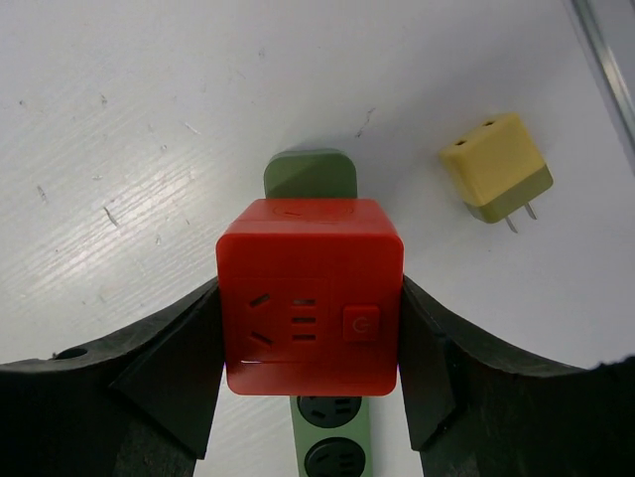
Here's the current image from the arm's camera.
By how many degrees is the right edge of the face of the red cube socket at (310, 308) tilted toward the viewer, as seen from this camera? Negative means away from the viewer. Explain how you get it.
Normal (right, down, forward): x=-0.02, y=0.26, z=-0.97
Result: 2
